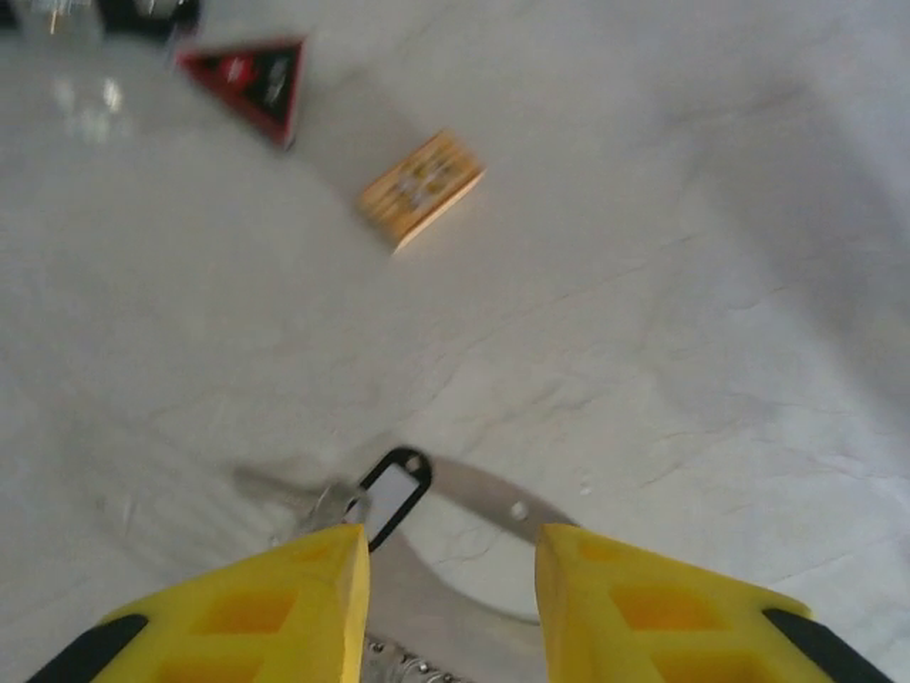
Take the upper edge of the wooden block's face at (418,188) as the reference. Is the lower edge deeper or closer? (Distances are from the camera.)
closer
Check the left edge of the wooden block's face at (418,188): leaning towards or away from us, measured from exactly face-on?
towards
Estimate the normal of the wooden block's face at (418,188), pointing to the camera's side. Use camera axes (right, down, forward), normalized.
[0.35, -0.26, -0.90]
